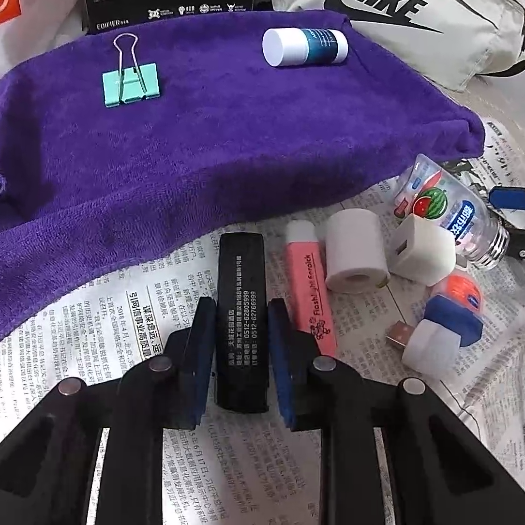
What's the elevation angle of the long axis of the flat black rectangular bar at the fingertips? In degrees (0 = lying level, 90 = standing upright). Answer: 5°
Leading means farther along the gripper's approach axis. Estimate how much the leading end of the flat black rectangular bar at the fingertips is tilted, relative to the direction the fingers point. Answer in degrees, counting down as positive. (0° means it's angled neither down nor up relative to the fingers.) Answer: -41
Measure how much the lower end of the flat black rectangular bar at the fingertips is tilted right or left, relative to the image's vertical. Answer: 0°
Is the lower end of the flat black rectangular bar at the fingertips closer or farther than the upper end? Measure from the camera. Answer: closer
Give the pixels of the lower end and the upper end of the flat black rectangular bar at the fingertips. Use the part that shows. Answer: (242, 413) and (243, 232)
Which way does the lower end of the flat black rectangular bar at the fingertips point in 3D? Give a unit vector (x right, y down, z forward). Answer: (0.03, 0.88, -0.47)
